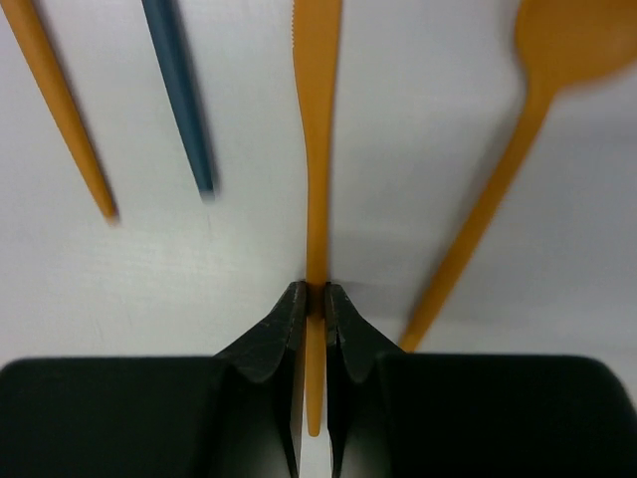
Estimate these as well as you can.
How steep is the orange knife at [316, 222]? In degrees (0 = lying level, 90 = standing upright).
1°
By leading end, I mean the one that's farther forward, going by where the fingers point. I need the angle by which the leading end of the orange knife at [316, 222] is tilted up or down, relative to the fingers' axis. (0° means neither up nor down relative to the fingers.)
up by 61°
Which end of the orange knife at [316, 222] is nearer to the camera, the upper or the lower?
the upper end
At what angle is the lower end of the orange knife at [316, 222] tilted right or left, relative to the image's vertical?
0°
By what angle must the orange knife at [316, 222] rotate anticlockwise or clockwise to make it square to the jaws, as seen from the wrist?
turn it anticlockwise by 1°
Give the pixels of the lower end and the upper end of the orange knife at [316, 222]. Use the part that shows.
[316, 435] and [317, 0]
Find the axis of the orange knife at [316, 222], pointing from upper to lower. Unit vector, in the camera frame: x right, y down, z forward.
(0.00, 0.94, 0.34)
